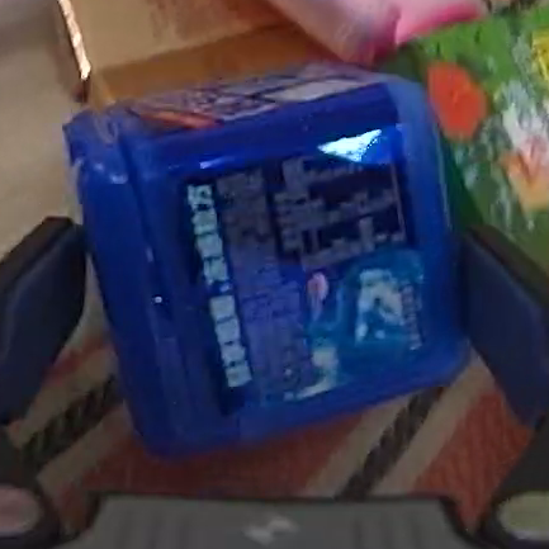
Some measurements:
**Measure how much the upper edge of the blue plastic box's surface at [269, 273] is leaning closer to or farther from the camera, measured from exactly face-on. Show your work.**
Normal (right, down, forward): x=0.20, y=0.12, z=-0.97
Result: Closer to the camera by 7 deg

